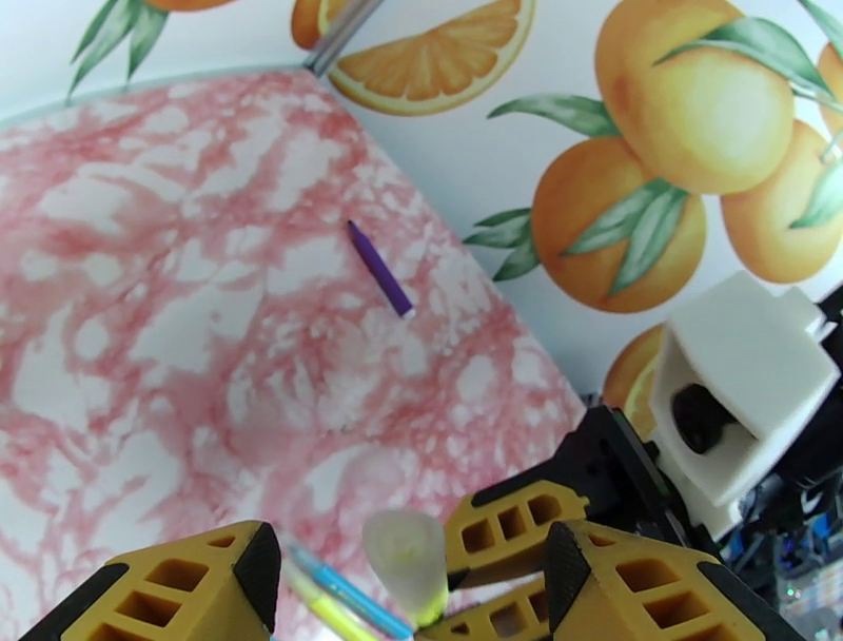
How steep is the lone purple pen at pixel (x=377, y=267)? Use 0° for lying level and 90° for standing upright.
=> 0°.
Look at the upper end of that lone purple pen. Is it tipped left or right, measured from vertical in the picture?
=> Left.
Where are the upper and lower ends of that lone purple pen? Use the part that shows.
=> (x=347, y=221) and (x=407, y=314)
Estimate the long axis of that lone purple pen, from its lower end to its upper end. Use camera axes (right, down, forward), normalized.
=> (-0.54, -0.84, 0.05)
